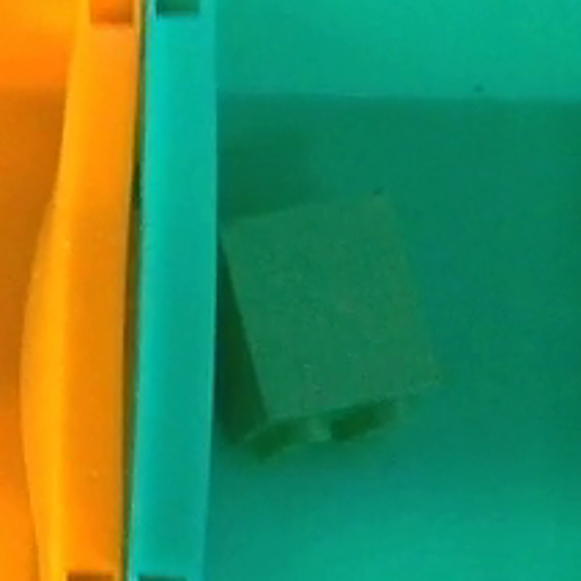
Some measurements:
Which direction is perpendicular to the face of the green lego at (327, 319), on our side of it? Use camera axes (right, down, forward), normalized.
(0.21, -0.29, -0.93)
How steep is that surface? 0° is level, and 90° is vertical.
2 degrees
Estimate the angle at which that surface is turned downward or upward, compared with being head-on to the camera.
16 degrees up
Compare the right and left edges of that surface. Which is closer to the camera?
left
